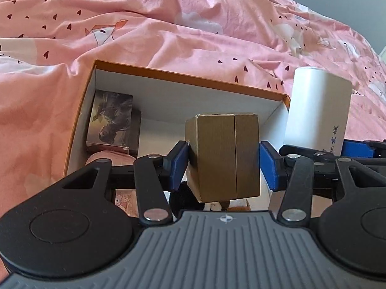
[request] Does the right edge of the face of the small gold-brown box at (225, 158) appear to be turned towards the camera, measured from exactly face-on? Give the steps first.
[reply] Normal (right, down, forward): (0.09, 0.03, -0.99)
Result: No.
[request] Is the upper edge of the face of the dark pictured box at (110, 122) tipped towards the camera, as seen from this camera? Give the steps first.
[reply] Normal (right, down, forward): (0.31, -0.47, -0.83)
Result: No.
